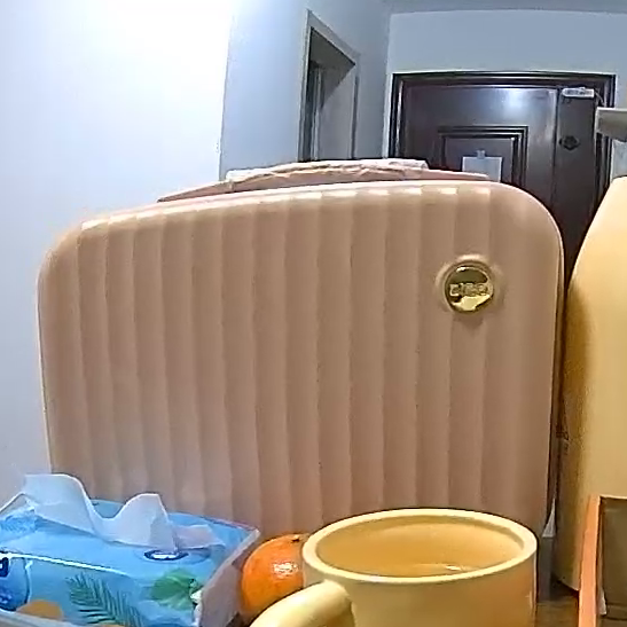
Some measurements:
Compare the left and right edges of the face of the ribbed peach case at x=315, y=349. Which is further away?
Left.
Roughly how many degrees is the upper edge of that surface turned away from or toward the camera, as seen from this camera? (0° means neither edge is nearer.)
Toward by 5 degrees.
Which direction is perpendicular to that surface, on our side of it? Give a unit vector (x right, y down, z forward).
[-0.24, 0.04, -0.97]
